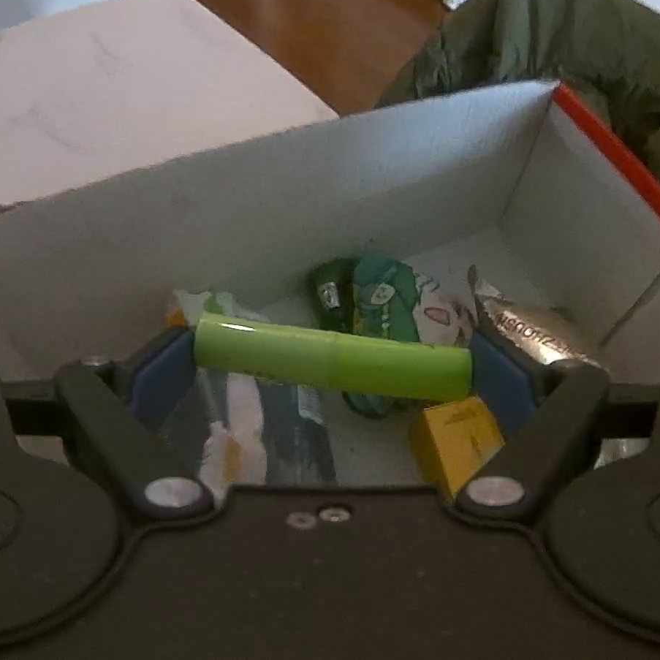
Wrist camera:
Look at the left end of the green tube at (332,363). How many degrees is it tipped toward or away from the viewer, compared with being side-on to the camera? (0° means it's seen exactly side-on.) 6° away from the viewer
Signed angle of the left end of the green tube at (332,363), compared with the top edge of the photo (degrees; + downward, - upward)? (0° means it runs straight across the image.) -8
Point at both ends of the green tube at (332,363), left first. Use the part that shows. (194,340) and (471,379)
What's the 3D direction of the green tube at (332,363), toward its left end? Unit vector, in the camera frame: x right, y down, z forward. (-0.99, -0.13, 0.11)
